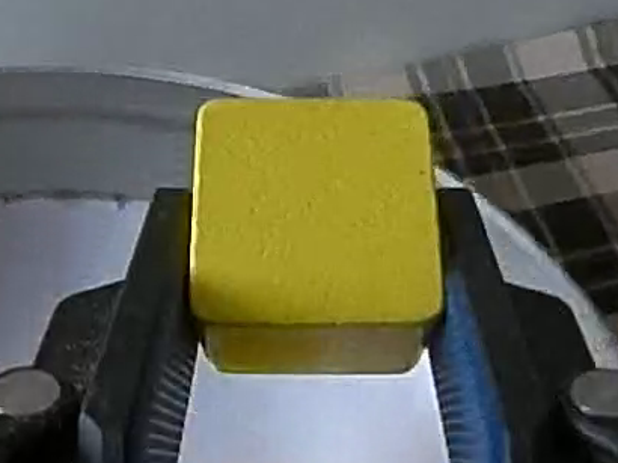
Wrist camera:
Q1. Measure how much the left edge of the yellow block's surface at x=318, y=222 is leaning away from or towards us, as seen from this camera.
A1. towards us by 1 degree

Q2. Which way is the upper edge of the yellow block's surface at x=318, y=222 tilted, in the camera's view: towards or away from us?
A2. away from us

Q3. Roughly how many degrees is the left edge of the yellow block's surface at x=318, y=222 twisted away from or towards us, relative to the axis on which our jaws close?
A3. 0 degrees

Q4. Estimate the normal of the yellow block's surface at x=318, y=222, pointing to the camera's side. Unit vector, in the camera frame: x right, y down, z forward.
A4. (0.00, -0.37, -0.93)

